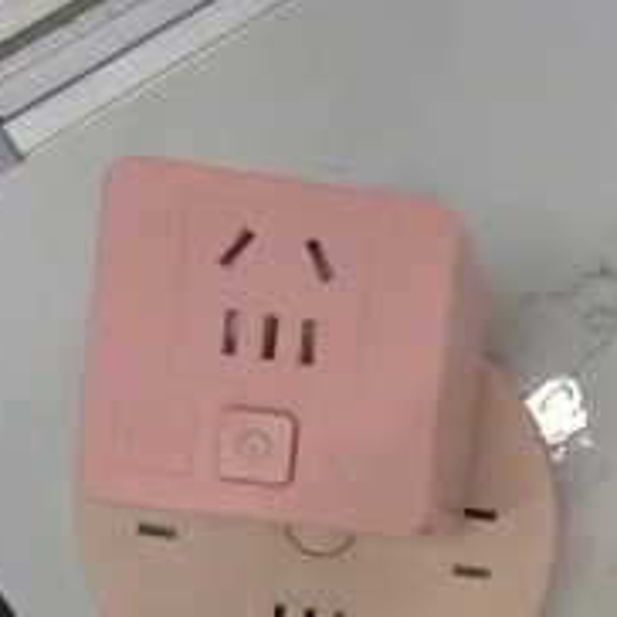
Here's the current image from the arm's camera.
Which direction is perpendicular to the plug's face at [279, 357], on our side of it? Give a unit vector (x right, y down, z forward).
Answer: x=-0.20, y=-0.14, z=-0.97
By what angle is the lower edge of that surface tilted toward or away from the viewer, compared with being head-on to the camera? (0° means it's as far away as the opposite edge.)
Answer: 6° toward
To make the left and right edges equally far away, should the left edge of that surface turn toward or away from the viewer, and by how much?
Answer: turn it 13° toward the viewer
